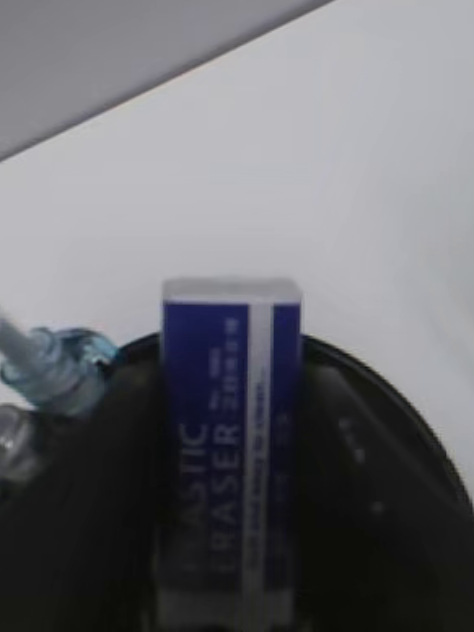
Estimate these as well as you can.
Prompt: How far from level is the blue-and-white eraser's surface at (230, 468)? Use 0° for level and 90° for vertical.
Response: 34 degrees

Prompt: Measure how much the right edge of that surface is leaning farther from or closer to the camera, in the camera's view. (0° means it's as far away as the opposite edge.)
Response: 0 degrees

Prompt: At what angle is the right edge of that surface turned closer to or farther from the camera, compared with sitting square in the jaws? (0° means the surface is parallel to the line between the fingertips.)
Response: closer by 1 degree

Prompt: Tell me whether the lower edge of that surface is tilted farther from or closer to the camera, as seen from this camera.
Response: farther

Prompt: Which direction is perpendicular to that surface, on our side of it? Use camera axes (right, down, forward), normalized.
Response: x=0.01, y=0.22, z=-0.98

